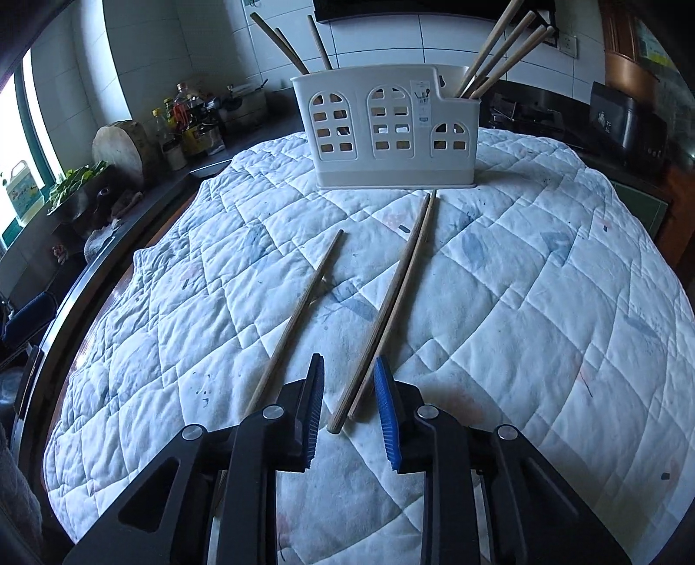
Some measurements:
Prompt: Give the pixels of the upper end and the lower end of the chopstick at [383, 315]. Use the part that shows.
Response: [429, 193] and [332, 433]

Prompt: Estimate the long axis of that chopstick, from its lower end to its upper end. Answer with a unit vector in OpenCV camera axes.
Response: [0.39, -0.70, 0.59]

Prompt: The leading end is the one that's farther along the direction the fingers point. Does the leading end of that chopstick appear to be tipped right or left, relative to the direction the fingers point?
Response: Right

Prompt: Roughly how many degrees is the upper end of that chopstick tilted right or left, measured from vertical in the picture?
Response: 22° right

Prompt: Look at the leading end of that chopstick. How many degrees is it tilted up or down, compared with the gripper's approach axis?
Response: 38° up

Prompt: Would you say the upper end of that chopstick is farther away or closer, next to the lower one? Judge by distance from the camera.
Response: Farther away

